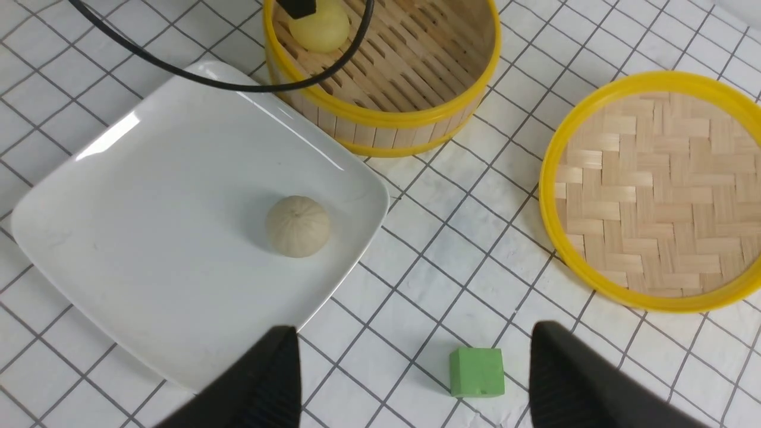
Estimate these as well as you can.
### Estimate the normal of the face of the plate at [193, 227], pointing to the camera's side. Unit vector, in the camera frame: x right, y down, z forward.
x=0.10, y=-0.40, z=-0.91

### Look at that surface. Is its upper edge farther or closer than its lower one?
farther

